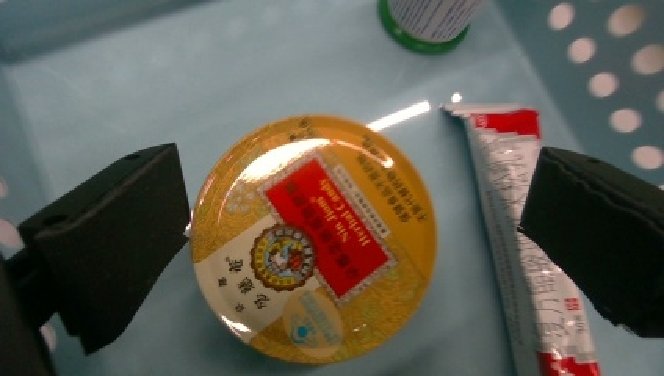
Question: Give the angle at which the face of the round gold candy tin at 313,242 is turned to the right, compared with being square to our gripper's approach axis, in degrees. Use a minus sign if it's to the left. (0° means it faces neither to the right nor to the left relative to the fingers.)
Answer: 7

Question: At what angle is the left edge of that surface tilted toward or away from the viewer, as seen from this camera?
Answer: toward by 3°

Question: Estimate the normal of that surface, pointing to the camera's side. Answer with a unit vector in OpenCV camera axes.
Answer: [0.10, -0.16, -0.98]

